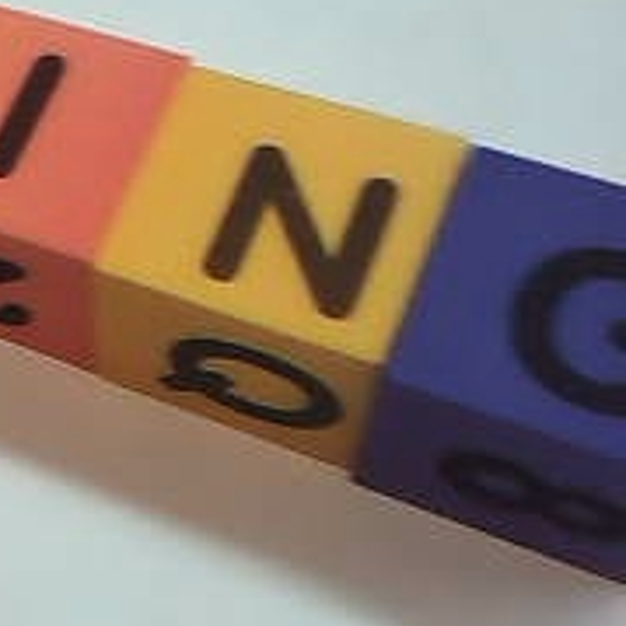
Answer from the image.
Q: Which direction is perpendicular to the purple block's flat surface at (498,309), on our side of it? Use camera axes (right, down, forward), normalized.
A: (0.08, -0.46, -0.89)
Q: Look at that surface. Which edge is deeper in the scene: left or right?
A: the right edge
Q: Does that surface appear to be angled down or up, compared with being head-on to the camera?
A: up
